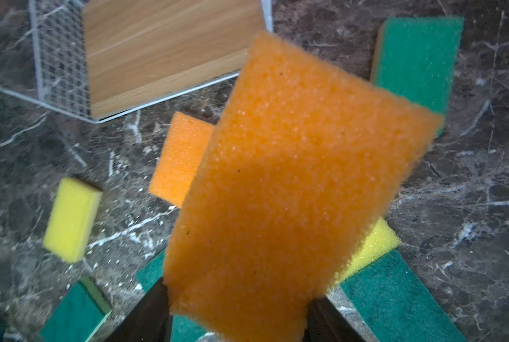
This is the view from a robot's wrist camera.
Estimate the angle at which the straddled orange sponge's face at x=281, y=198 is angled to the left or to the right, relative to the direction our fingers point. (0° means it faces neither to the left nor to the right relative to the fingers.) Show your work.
Normal (right, down, forward): (-0.05, 0.07, -1.00)
Fingers: (-0.11, -0.42, 0.90)
Result: 10° left
